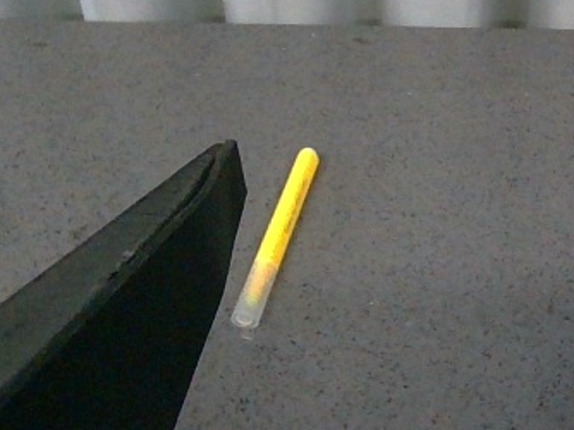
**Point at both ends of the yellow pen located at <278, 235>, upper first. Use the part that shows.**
<312, 149> and <241, 328>

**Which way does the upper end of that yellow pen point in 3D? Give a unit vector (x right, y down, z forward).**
[0.29, -0.77, 0.57]

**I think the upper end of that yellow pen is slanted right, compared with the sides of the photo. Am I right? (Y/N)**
Y

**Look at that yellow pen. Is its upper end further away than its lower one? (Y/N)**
Y

